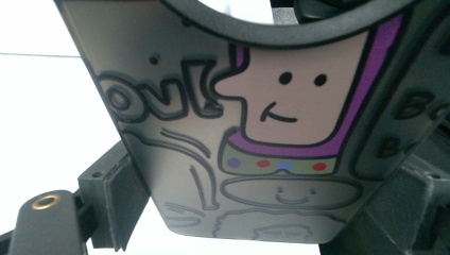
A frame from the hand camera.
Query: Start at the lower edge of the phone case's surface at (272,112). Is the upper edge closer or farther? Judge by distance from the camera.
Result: Closer
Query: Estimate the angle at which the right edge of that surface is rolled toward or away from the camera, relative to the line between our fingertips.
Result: 5 deg toward
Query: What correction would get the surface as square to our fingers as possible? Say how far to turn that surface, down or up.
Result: Turn it 25 deg up
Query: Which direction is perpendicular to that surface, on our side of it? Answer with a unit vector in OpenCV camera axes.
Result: x=-0.09, y=0.67, z=-0.74
